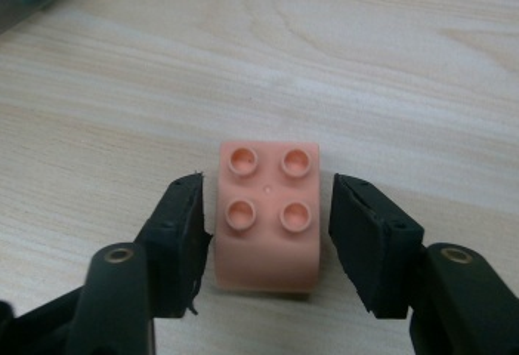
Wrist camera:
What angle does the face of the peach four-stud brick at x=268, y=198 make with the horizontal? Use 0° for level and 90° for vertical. 1°
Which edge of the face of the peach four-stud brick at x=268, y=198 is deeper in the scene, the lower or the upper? upper
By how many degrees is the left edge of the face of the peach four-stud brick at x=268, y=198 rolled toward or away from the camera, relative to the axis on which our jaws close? away by 3°
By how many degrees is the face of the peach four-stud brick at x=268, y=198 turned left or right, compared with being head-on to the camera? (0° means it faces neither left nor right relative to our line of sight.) right by 2°
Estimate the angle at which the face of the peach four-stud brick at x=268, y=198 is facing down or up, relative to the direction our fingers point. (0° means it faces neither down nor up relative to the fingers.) up by 30°
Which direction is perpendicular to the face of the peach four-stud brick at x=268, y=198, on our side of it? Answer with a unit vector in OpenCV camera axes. [0.00, -0.21, -0.98]
